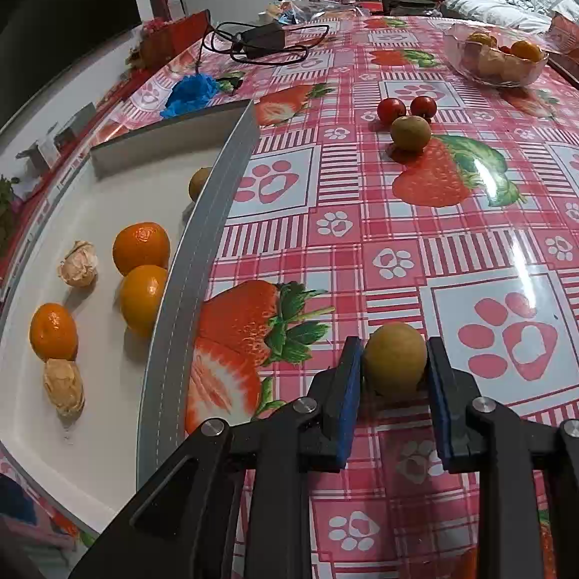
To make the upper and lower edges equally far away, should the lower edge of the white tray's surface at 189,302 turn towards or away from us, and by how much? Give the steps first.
Normal (right, down, forward): [0.98, 0.00, -0.20]
Result: Turn it 2 degrees towards us.
